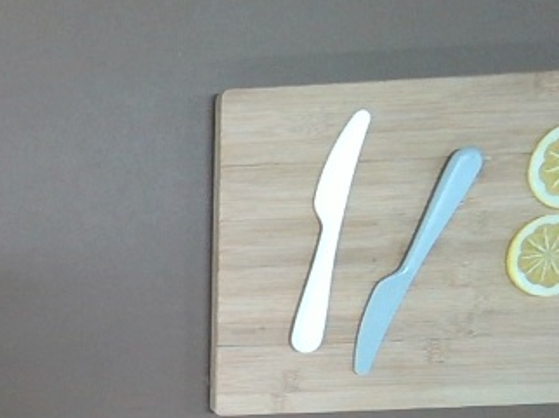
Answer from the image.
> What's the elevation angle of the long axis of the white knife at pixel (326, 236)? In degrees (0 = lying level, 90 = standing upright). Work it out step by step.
Ends: upper (350, 109); lower (304, 352)
Axis, lower to upper (right, down, forward): x=0.12, y=-0.99, z=0.05
Up: x=0.34, y=-0.01, z=-0.94
Result: 0°.
